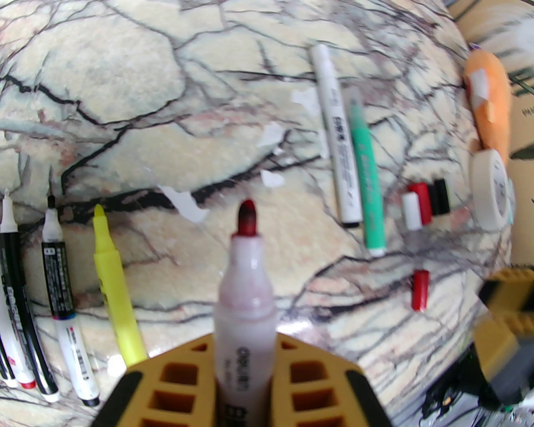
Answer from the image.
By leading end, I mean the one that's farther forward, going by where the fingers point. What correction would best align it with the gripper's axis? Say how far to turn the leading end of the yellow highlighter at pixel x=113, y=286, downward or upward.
Turn it down by 59°
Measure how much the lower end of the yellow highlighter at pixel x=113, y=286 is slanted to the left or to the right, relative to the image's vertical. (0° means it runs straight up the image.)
Right by 14°
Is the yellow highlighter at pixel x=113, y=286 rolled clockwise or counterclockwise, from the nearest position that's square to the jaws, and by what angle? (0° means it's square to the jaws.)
CCW by 14°
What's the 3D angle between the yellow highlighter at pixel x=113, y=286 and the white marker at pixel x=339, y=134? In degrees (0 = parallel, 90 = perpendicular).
6°
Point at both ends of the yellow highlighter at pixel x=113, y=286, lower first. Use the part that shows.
x=138, y=364 and x=97, y=204
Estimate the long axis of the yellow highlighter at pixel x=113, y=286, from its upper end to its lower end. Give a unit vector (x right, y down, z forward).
x=0.21, y=0.98, z=-0.02
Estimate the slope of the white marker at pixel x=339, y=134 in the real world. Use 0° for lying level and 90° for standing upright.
1°
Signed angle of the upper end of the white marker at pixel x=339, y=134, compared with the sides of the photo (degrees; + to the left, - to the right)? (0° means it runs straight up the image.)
11
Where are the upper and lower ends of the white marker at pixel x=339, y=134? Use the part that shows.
x=317, y=44 and x=351, y=227
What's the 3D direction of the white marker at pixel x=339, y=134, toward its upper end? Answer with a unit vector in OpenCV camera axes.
x=-0.10, y=-0.99, z=0.02
